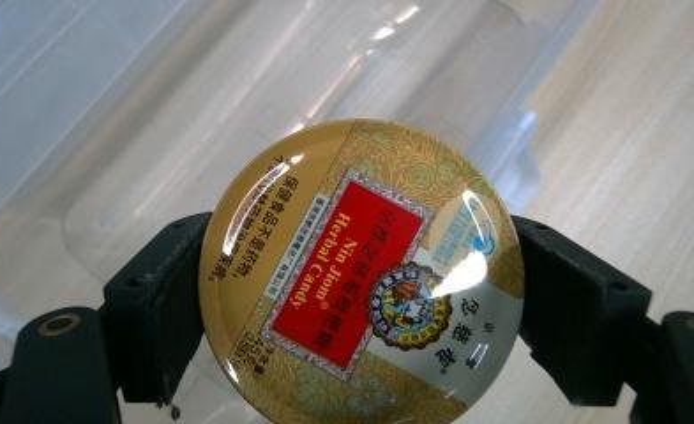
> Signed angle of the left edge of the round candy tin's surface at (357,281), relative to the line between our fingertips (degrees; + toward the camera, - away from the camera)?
0
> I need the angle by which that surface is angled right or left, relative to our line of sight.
Right by 5°.
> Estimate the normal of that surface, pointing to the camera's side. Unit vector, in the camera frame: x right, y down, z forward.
[0.07, -0.07, -1.00]
